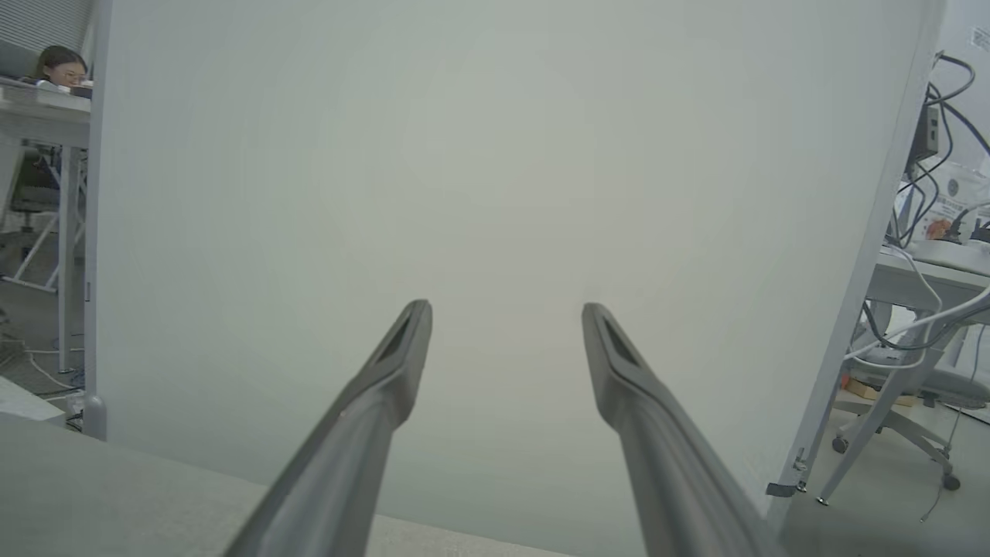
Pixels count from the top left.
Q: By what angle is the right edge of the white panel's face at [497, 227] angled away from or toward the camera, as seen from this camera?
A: 7 degrees toward
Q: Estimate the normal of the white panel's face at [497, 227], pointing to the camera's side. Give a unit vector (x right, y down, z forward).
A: [-0.13, 0.13, -0.98]
